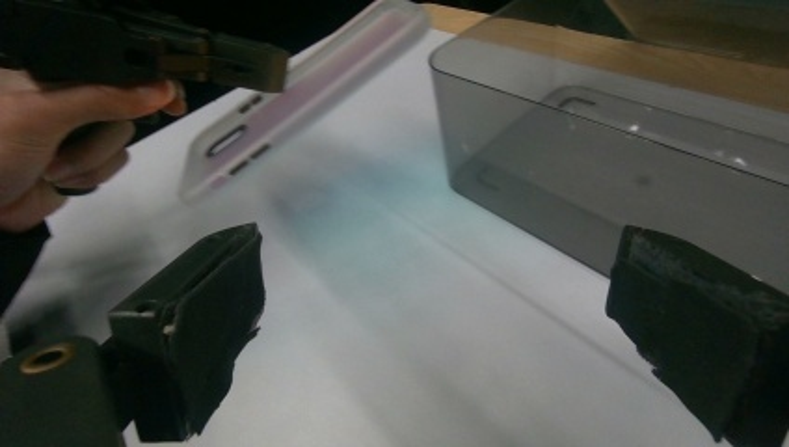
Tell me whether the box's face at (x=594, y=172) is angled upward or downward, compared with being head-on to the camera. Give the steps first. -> Normal (right, down, forward): x=-0.72, y=0.61, z=-0.33
Result: downward
